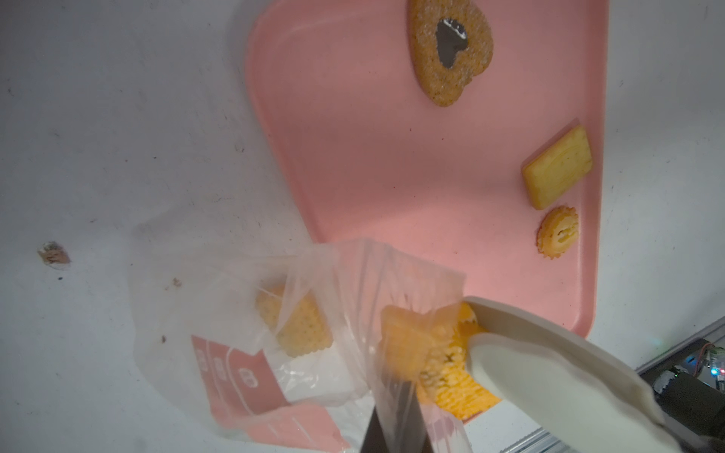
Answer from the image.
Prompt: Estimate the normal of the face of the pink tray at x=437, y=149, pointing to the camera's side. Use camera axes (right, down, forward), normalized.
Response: x=0.23, y=0.26, z=-0.94

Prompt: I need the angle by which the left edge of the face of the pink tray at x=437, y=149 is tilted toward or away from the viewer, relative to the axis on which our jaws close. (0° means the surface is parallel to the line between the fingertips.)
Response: 17 deg toward

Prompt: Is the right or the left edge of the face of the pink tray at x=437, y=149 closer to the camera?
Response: left

